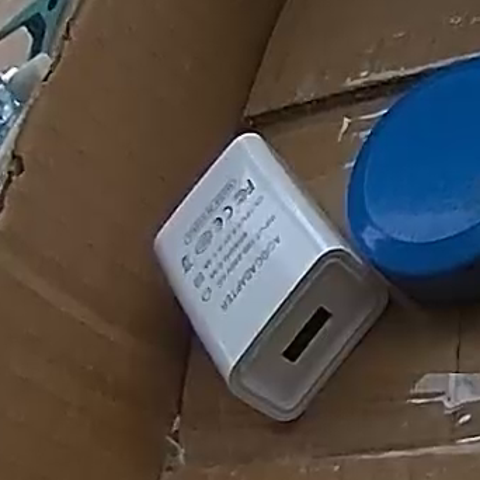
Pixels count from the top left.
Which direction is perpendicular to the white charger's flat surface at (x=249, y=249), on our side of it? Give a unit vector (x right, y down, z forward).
[-0.65, -0.46, -0.61]
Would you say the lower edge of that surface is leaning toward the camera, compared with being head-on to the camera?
yes
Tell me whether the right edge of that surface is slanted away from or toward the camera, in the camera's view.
toward
